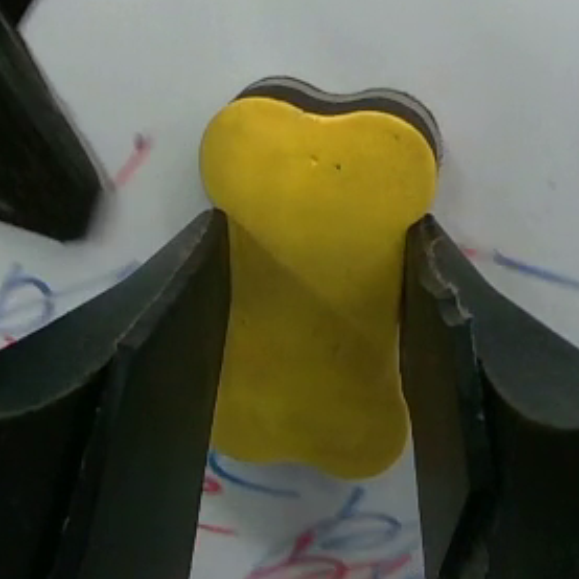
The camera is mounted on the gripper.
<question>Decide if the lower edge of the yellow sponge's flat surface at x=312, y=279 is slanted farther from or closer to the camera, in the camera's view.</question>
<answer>Farther from the camera</answer>
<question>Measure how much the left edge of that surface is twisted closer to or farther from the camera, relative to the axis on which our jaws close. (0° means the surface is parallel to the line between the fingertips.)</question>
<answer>7 deg farther from the camera</answer>
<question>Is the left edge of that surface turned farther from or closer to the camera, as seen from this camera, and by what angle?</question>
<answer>11 deg farther from the camera</answer>
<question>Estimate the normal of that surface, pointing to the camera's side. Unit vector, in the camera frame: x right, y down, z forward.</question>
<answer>[-0.19, 0.45, -0.87]</answer>
